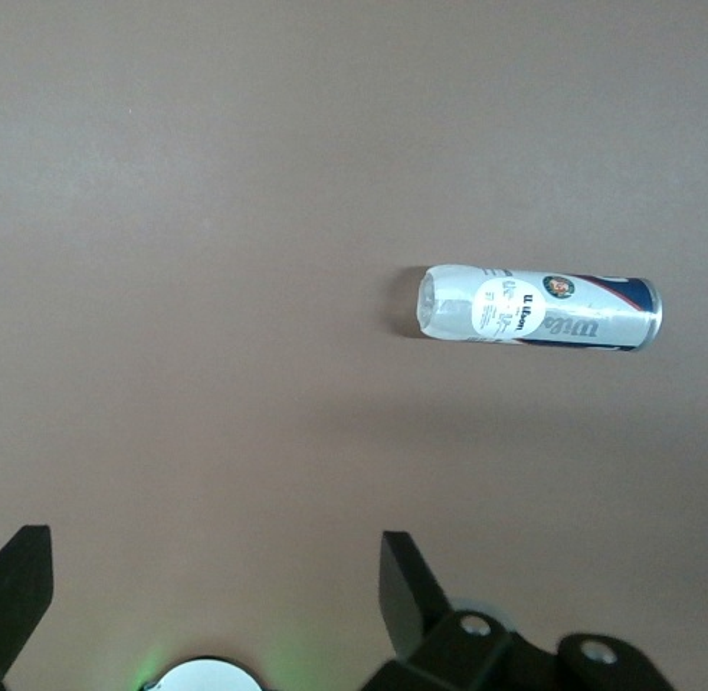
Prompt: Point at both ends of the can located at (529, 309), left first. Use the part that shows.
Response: (418, 300) and (661, 319)

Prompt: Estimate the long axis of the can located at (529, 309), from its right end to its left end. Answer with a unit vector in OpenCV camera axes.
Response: [-0.98, -0.08, -0.15]

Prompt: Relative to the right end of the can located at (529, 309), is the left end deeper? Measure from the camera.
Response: Nope

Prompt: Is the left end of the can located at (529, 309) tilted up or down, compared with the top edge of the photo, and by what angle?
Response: Up by 4°

